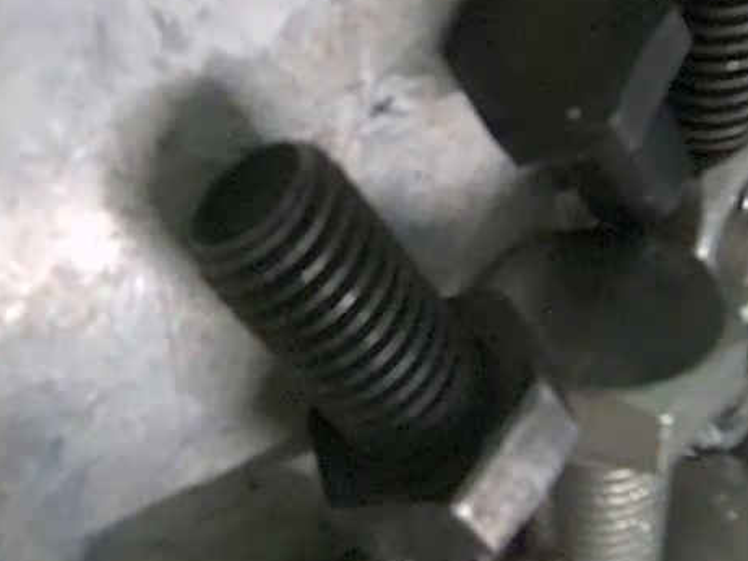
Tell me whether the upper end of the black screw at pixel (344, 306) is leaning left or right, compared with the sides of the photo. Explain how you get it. Ends: upper (229, 167); lower (462, 449)
Result: left
